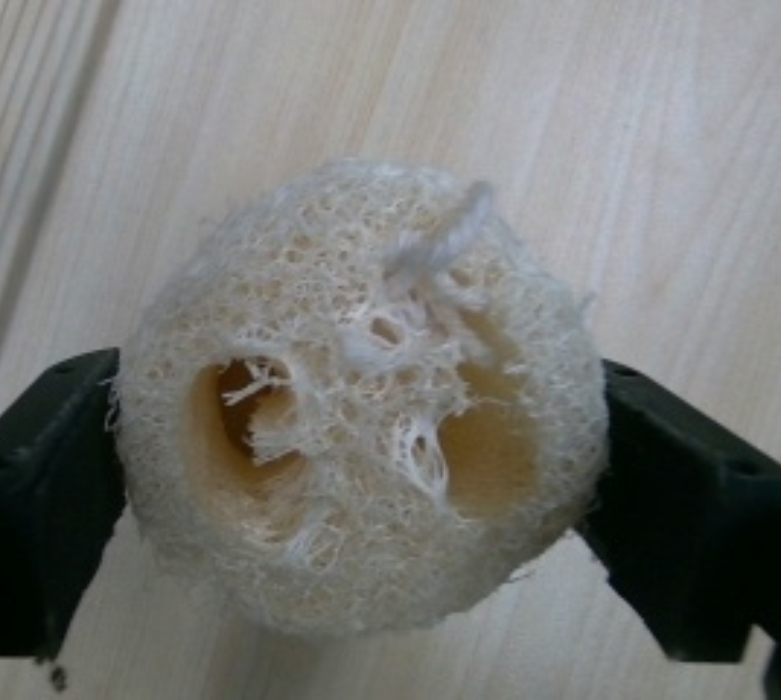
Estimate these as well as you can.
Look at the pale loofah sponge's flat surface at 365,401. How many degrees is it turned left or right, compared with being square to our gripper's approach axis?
1° left.

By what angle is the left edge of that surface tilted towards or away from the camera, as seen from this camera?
7° towards.

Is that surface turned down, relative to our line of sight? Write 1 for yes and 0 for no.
1

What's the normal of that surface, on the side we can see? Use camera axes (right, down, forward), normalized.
x=0.16, y=0.15, z=-0.98

